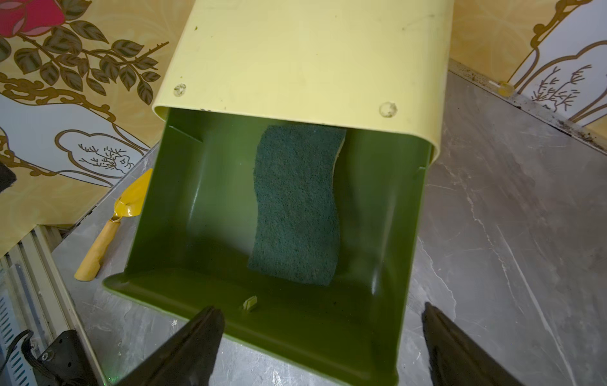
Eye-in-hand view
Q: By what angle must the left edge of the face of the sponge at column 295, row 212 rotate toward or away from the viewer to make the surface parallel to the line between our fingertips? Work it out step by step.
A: Normal (right, down, forward): [-0.28, -0.15, -0.95]
Line between the fingertips: [1.00, 0.01, -0.06]
Result: turn it toward the viewer by 13 degrees
